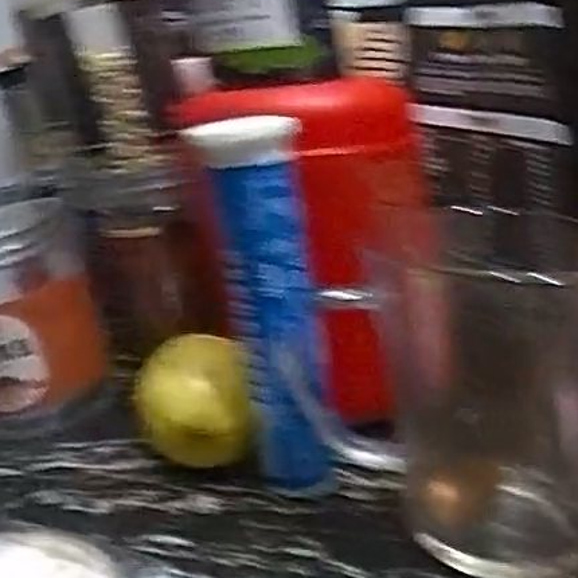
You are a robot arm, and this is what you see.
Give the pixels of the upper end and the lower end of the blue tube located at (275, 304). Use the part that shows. (240, 118) and (302, 494)
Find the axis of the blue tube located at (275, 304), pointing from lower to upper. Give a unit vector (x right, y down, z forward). [-0.12, -0.96, -0.26]
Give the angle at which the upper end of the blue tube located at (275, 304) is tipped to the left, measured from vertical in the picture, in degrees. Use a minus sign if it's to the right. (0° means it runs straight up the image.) 9
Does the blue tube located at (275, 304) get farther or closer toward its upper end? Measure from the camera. Closer.
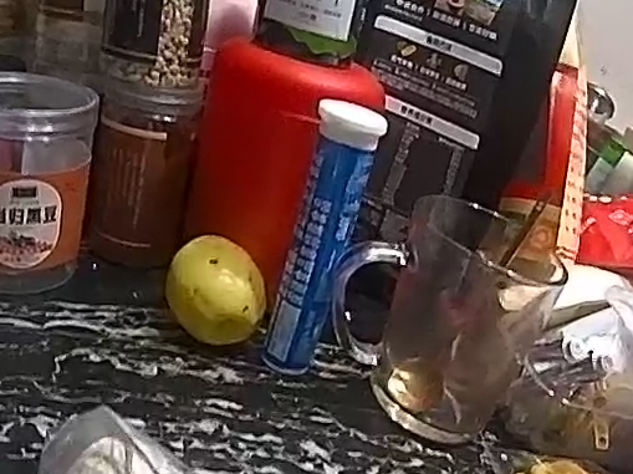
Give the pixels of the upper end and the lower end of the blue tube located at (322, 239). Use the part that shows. (358, 104) and (280, 373)
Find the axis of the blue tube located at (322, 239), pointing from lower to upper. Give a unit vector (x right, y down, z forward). [0.28, -0.89, -0.37]
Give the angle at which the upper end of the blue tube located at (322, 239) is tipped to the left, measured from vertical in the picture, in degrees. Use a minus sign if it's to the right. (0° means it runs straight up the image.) -16
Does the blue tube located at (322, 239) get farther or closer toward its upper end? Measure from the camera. Closer.
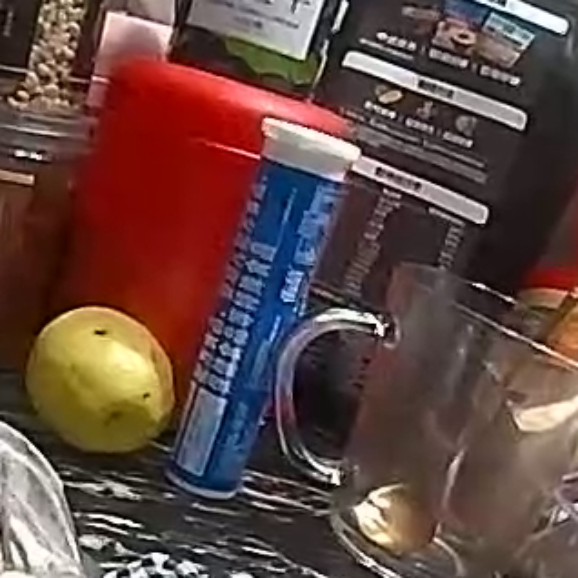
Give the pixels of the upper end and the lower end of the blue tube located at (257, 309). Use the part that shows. (320, 130) and (191, 491)
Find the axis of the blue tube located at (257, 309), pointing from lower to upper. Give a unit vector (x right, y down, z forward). [0.35, -0.92, -0.17]
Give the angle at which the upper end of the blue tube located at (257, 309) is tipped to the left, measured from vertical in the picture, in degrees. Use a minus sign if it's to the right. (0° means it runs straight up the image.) -20
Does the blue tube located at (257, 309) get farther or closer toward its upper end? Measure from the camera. Closer.
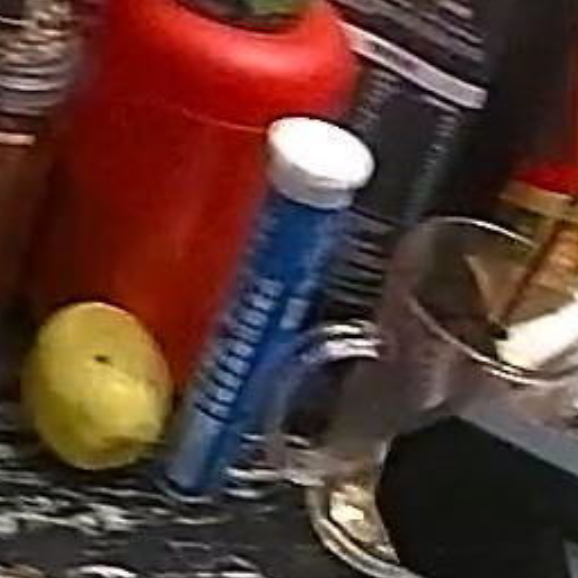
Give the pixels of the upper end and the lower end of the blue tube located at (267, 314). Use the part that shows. (335, 124) and (188, 500)
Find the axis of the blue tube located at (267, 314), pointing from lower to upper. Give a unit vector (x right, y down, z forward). [0.32, -0.79, -0.52]
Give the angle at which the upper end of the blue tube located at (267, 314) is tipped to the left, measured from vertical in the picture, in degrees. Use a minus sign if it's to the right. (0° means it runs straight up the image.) -21
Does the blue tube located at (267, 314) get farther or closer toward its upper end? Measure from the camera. Closer.
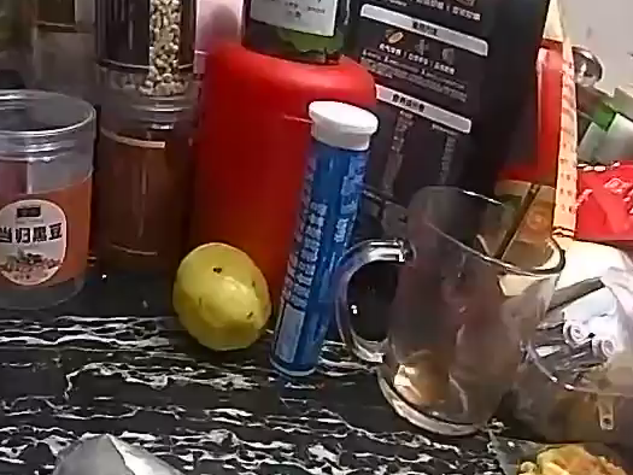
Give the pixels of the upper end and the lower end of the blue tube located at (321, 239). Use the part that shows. (347, 102) and (288, 375)
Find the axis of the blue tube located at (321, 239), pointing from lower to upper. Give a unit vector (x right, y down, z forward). [0.22, -0.89, -0.40]
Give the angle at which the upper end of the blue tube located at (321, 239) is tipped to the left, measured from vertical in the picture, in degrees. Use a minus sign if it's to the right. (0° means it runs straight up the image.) -12
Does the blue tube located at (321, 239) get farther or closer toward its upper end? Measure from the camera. Closer.
